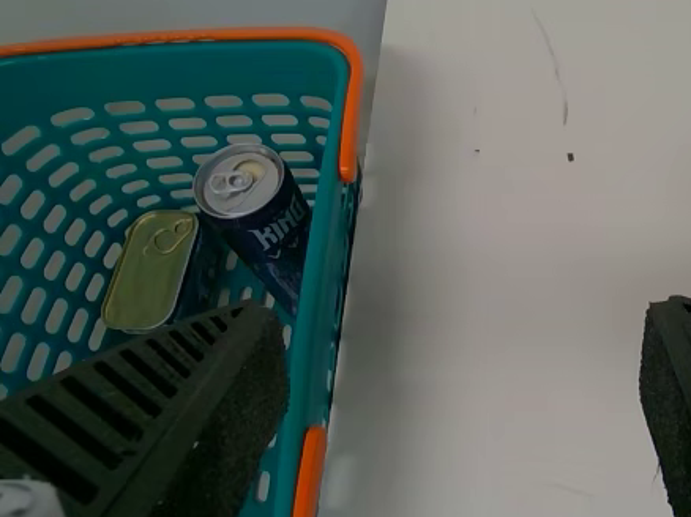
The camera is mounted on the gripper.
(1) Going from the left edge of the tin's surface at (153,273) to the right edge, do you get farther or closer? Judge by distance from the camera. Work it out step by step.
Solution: Normal (right, down, forward): (-0.33, -0.47, -0.82)
Result: closer
